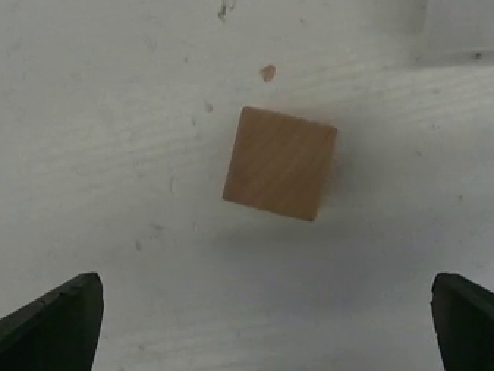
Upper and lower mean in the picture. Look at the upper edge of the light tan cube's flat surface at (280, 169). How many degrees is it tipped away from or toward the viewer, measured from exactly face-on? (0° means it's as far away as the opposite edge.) 5 degrees toward the viewer
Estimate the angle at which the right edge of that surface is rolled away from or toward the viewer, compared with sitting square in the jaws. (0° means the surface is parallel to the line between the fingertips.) 5 degrees toward the viewer
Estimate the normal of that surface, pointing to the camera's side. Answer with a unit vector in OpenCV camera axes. (-0.13, 0.11, -0.99)
